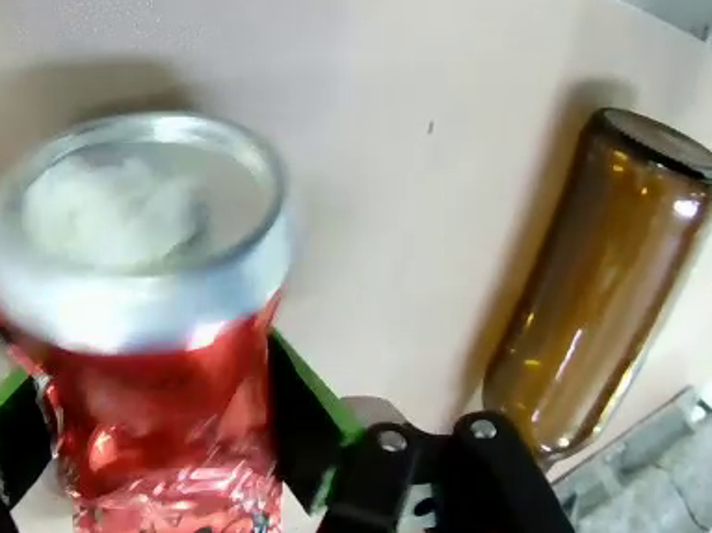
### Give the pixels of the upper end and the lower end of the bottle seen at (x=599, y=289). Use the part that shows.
(x=659, y=122) and (x=519, y=447)

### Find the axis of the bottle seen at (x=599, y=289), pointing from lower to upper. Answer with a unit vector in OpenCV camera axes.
[0.20, -0.82, -0.53]

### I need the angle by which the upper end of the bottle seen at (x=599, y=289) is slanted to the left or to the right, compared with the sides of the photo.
23 degrees to the right

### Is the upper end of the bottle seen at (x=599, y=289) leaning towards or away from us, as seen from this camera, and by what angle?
29 degrees towards us

